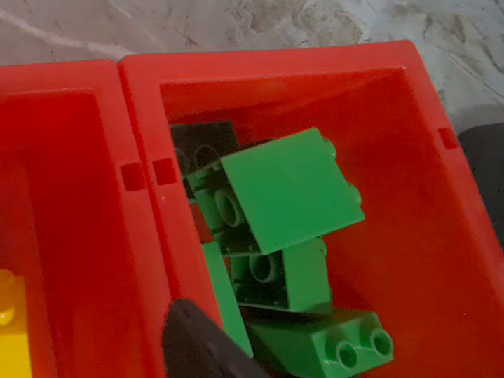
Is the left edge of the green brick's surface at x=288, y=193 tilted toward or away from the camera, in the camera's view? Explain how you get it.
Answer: Normal (right, down, forward): (0.48, -0.17, -0.86)
Result: Toward the camera.
